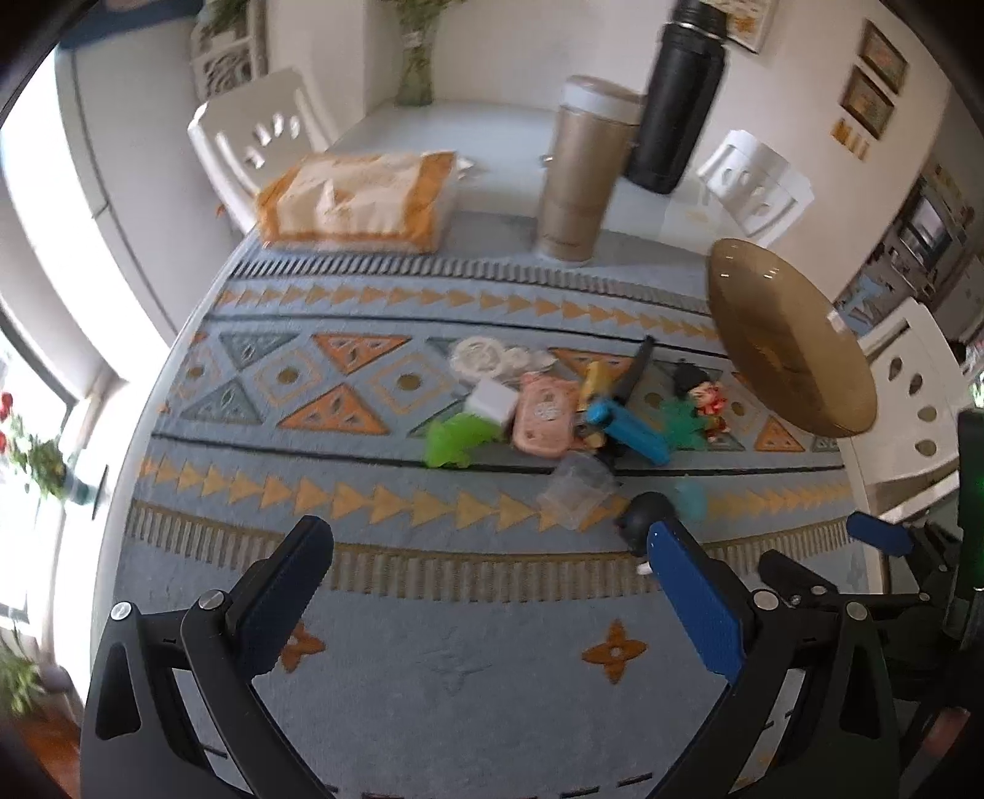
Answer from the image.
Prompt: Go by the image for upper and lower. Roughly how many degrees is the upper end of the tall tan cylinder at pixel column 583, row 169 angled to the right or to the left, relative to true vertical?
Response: Left by 1°.

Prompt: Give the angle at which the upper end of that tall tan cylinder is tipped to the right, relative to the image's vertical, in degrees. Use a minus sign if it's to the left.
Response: 15

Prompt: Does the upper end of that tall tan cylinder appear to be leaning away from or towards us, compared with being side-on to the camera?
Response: Towards.

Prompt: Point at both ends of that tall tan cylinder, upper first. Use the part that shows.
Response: column 606, row 80 and column 559, row 259

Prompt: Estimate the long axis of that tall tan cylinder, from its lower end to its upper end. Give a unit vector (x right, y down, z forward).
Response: (0.10, -0.53, -0.84)

